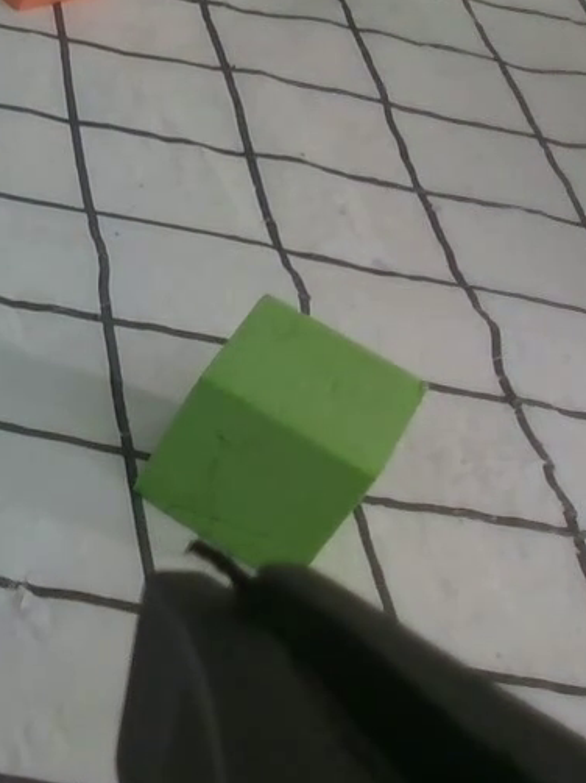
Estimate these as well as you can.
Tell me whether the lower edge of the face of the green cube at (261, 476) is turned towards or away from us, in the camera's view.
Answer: Away from us
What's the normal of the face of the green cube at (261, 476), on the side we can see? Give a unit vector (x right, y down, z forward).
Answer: x=-0.28, y=0.51, z=-0.81
